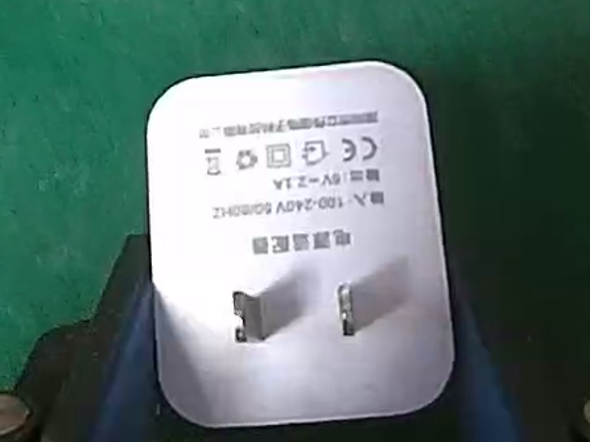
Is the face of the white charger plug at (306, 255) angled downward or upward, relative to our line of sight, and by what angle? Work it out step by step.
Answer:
Normal (right, down, forward): x=-0.08, y=-0.12, z=-0.99
Result: 4 deg up
